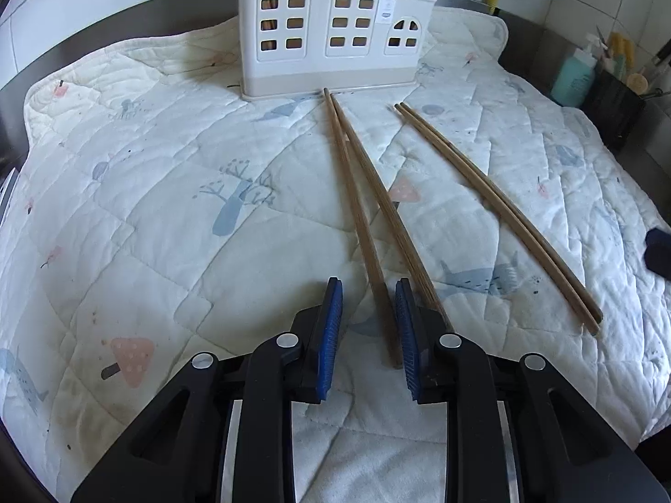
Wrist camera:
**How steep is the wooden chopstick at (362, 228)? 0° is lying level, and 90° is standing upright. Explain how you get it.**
Ends: upper (326, 88); lower (400, 366)
Axis, lower to upper (right, down, forward): [-0.16, -0.84, 0.51]
Up: [0.04, -0.53, -0.85]
Result: 1°

